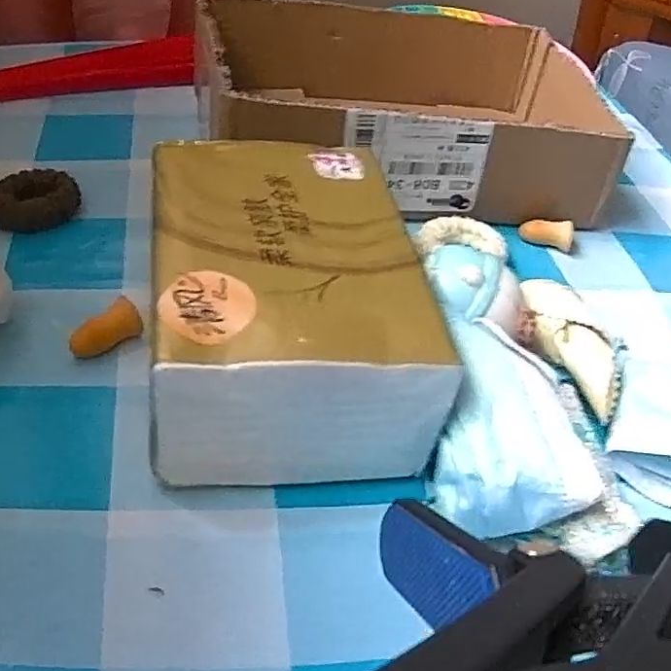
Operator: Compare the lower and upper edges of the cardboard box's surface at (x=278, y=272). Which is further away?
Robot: the upper edge
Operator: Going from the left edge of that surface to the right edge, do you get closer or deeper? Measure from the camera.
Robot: deeper
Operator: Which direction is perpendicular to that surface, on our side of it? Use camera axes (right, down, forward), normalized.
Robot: x=0.16, y=-0.71, z=-0.69
